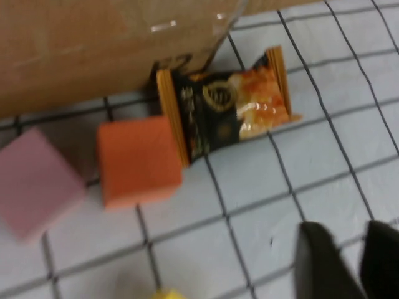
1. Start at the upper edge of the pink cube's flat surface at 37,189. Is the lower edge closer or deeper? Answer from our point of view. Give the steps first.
Normal (right, down, forward): x=0.45, y=0.25, z=-0.86
Result: Deeper
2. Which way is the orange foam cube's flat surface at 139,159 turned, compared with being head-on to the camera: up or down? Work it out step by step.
Normal (right, down, forward): x=0.27, y=-0.29, z=-0.92
Result: Up
